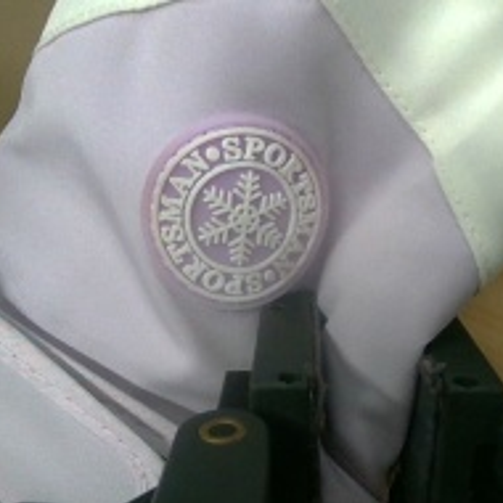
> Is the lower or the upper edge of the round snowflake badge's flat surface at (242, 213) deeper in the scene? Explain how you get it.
Normal (right, down, forward): [0.07, 0.29, -0.95]
Result: lower
